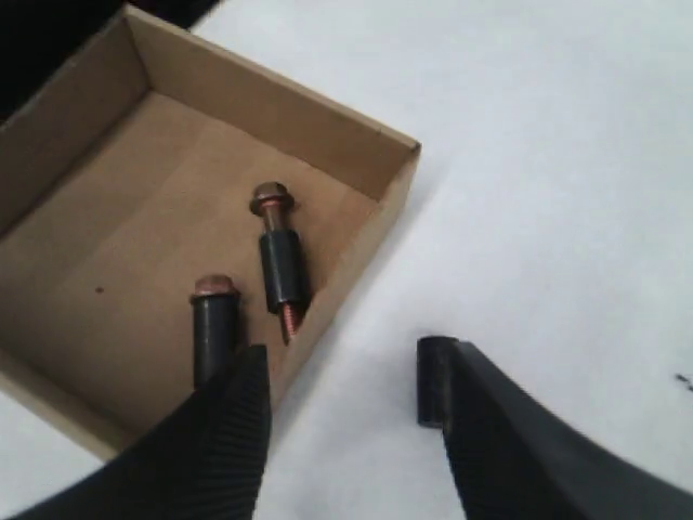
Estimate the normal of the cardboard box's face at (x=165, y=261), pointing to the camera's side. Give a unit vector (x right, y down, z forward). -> (0.07, -0.41, -0.91)
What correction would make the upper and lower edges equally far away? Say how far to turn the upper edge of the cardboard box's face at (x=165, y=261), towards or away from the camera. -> turn it towards the camera by 25 degrees
